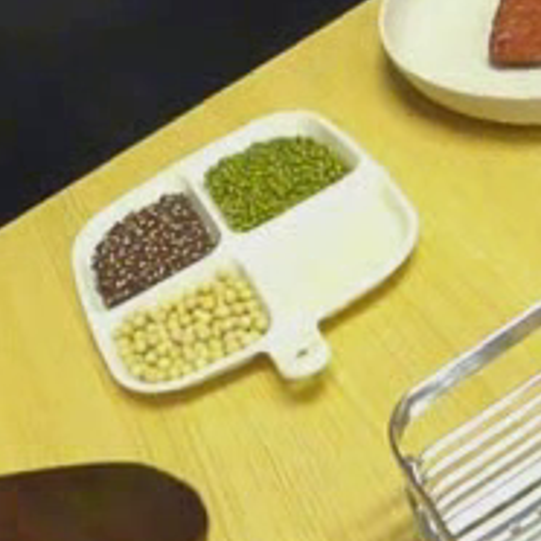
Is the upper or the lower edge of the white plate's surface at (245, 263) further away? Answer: The upper edge
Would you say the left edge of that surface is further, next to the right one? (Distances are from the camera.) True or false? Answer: True
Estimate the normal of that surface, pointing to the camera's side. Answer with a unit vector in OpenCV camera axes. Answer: x=-0.39, y=-0.65, z=-0.65
